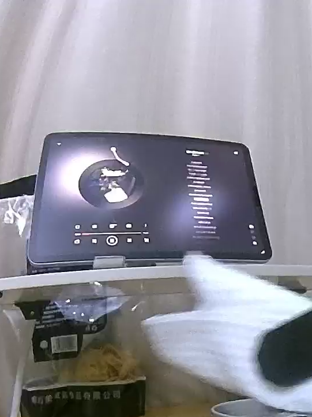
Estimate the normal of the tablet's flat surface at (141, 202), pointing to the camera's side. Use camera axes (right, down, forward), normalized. x=0.18, y=-0.62, z=-0.76
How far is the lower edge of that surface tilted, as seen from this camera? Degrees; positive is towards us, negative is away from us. 40
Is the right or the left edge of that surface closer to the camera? The left edge.
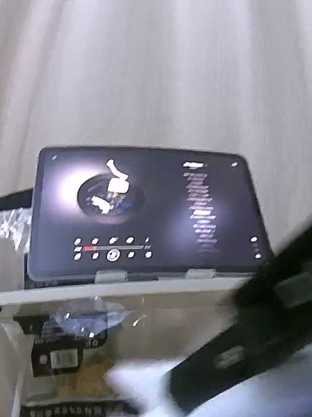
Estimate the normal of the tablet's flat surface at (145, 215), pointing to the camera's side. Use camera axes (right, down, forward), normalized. x=0.17, y=-0.64, z=-0.75
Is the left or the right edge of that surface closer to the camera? The left edge.
